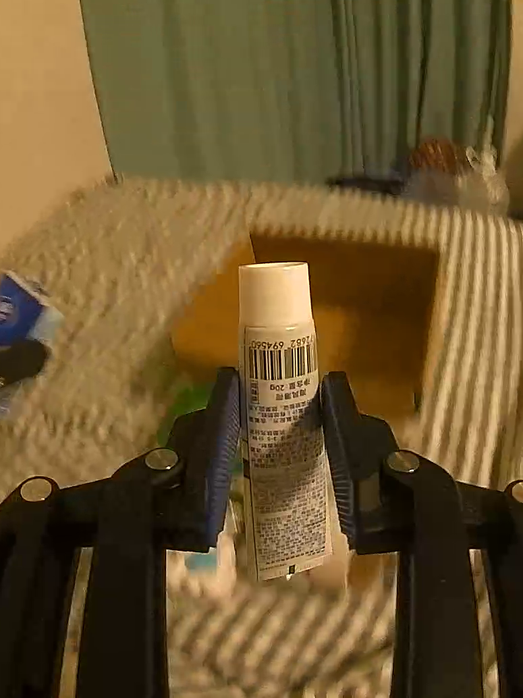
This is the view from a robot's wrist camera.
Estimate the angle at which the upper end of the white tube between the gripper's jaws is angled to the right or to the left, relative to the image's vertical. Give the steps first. Ends: upper (272,263); lower (292,579)
Result: 4° to the left
